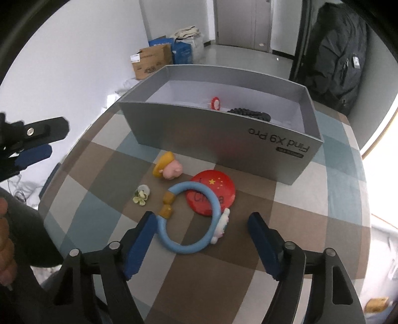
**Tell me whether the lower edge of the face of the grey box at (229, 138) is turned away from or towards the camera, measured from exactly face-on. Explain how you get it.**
Normal (right, down, forward): (-0.37, 0.77, -0.52)
Result: away

